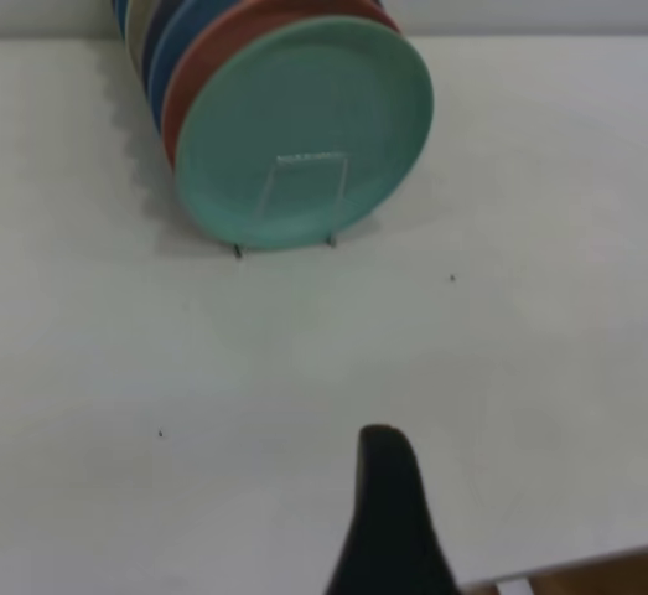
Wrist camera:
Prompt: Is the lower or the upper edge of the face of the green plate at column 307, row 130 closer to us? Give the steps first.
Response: Normal (right, down, forward): (0.31, 0.74, -0.59)
Result: the upper edge

